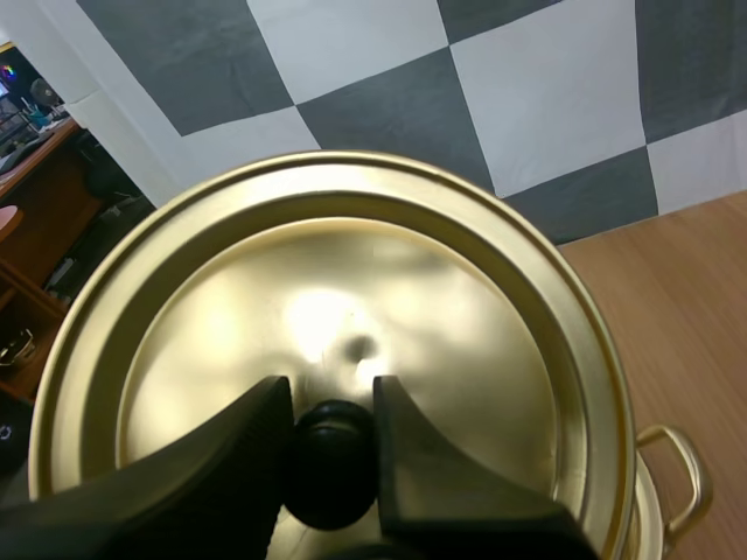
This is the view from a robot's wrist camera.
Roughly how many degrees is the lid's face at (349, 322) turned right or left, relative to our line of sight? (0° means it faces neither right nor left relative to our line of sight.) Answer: 5° left
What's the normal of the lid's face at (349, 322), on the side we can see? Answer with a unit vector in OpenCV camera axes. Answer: (-0.04, -0.16, -0.99)
